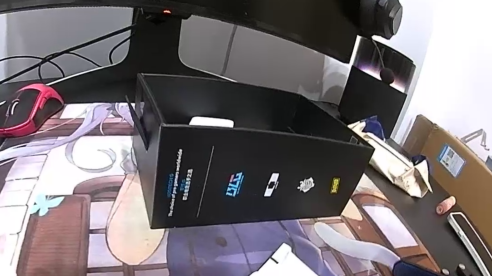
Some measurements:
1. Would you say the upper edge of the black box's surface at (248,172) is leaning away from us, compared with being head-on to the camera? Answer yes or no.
No.
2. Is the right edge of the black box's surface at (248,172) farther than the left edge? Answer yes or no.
Yes.
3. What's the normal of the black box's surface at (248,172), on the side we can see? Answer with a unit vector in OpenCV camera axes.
x=0.41, y=0.45, z=-0.79
